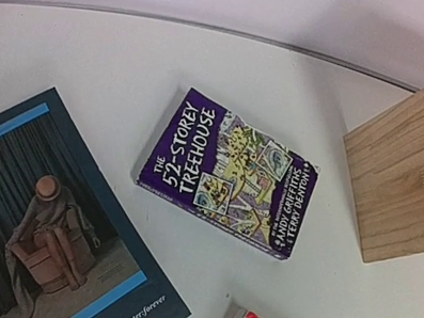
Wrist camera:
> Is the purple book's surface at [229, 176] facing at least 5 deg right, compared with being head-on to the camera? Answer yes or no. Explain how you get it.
Normal (right, down, forward): (0.34, -0.33, -0.88)
Result: yes
